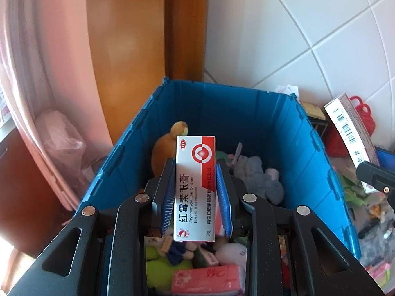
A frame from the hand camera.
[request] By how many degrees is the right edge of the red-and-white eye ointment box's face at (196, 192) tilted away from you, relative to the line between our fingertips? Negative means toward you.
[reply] 0
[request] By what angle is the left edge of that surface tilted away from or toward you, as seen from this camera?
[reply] toward me by 1°
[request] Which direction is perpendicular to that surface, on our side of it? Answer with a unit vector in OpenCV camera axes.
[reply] [0.02, -0.24, -0.97]
